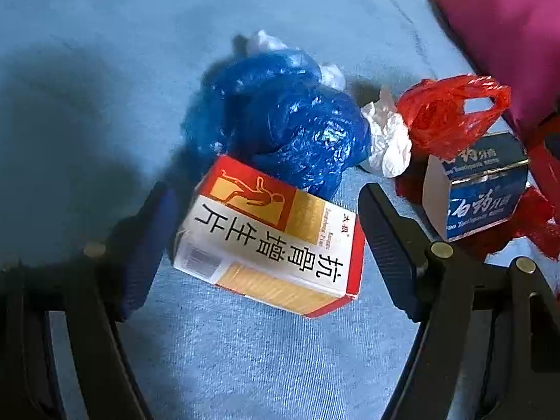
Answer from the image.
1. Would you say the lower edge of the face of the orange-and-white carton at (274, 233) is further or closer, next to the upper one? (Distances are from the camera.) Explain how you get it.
Normal (right, down, forward): (0.36, -0.44, -0.82)
Result: Closer
